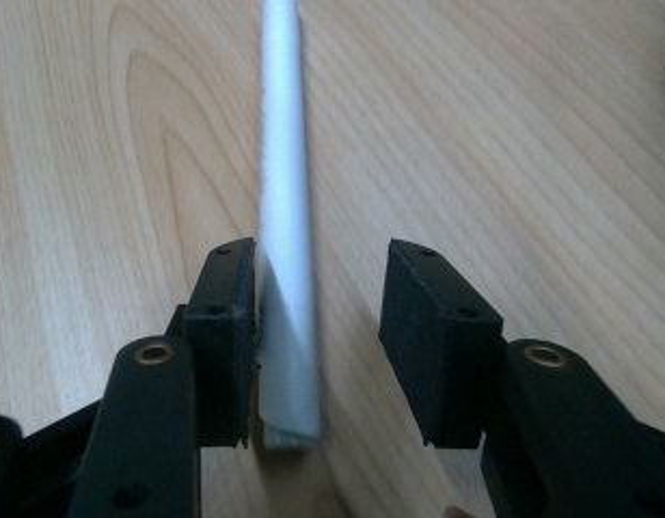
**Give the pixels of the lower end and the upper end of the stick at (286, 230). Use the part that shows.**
(293, 448) and (278, 0)

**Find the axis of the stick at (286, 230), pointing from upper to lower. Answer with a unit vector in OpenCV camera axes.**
x=0.07, y=0.89, z=-0.46

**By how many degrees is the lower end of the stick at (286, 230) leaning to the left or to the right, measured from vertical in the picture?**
2 degrees to the right

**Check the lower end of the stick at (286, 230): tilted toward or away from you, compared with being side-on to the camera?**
toward me

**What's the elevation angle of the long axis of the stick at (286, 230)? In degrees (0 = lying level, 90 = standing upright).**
1 degree

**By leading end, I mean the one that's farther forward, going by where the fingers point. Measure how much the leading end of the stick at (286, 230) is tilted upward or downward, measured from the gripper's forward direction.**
45 degrees upward

